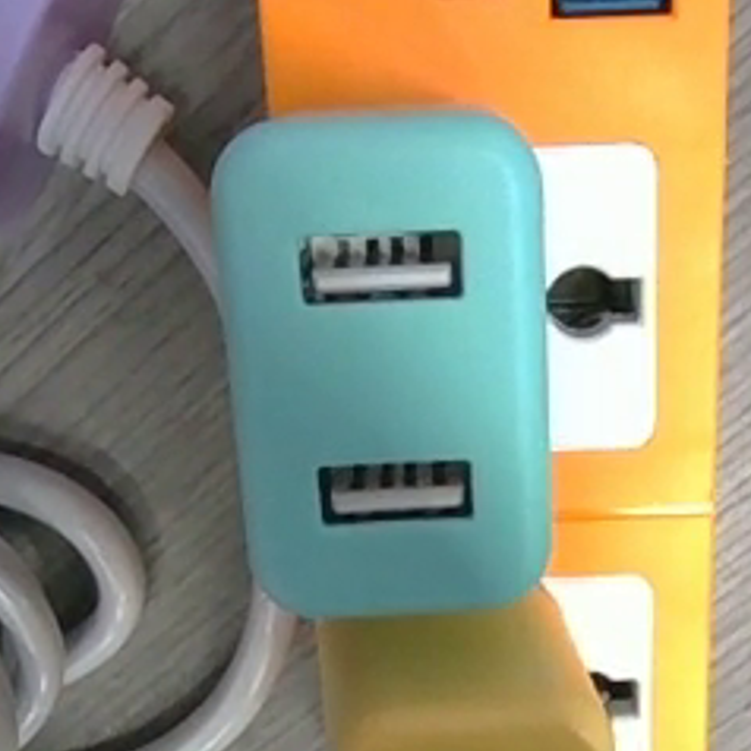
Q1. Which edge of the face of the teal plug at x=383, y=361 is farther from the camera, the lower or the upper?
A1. Lower

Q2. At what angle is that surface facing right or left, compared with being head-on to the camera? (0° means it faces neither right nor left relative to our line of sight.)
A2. 0 degrees

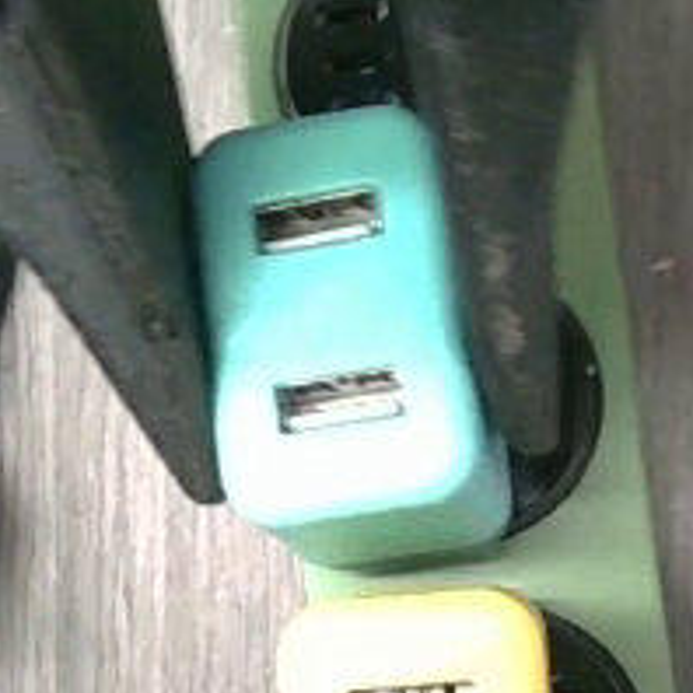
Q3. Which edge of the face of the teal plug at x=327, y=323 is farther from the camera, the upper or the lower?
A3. Upper

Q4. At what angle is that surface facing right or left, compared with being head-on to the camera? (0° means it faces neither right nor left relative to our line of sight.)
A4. Left by 12 degrees

